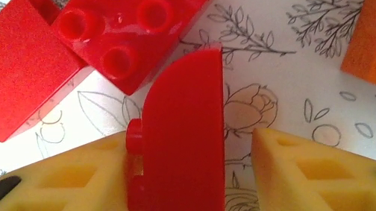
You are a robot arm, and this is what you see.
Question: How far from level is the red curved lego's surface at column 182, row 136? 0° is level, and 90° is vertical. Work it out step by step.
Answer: Normal (right, down, forward): (-0.14, 0.20, -0.97)
Up: (-0.14, 0.26, -0.95)
Result: 4°.

